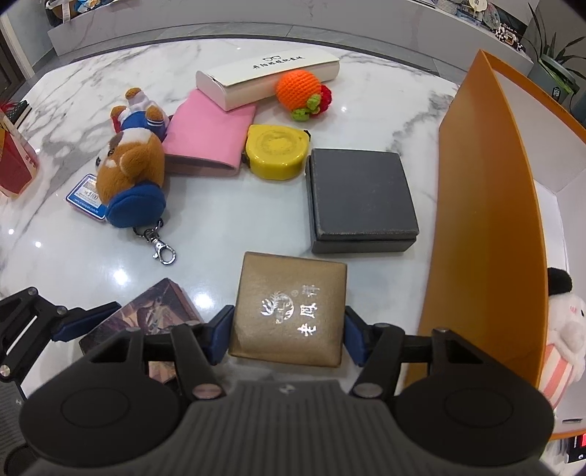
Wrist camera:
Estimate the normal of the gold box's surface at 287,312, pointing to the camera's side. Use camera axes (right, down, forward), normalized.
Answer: x=-0.01, y=-0.41, z=-0.91
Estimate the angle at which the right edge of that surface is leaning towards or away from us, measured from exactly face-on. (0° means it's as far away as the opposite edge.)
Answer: Towards us by 2 degrees.
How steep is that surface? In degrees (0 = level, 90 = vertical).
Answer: 3 degrees.
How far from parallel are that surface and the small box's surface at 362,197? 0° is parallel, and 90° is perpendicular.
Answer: 3 degrees.
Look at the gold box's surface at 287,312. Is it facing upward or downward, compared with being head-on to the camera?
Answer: Upward.
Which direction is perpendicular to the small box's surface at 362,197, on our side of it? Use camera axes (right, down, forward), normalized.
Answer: x=0.04, y=-0.40, z=-0.92
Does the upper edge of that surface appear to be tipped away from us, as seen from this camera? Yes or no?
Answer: Yes.
